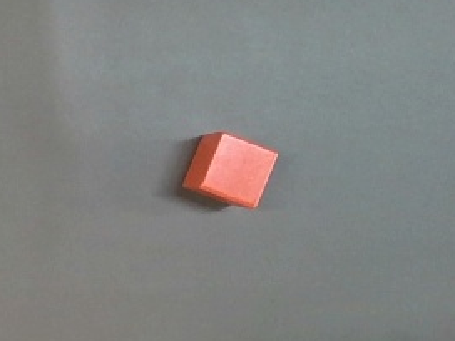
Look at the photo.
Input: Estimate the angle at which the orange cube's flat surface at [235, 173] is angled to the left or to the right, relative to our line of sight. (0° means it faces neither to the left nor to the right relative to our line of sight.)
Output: 25 degrees right
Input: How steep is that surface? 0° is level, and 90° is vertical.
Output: 5 degrees
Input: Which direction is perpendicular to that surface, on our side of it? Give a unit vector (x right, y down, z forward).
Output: x=0.42, y=-0.05, z=-0.91
